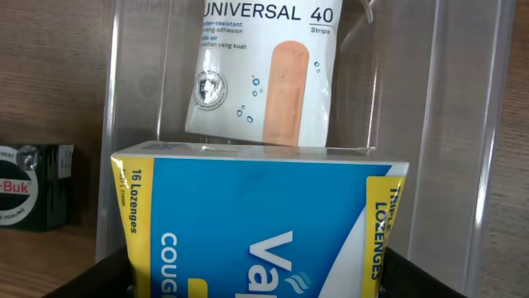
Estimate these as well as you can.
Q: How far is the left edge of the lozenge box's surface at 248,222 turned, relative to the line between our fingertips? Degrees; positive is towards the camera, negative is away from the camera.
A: 2
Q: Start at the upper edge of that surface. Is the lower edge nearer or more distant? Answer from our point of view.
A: More distant
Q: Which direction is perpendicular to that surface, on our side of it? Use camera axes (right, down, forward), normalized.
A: [0.04, 0.09, -1.00]
